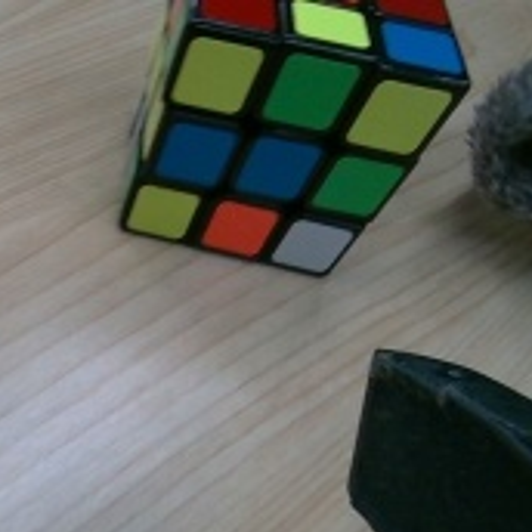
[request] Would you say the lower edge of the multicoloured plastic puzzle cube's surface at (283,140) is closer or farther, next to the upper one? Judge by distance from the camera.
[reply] Farther.
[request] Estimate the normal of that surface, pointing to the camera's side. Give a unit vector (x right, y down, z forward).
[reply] (0.07, 0.69, -0.72)
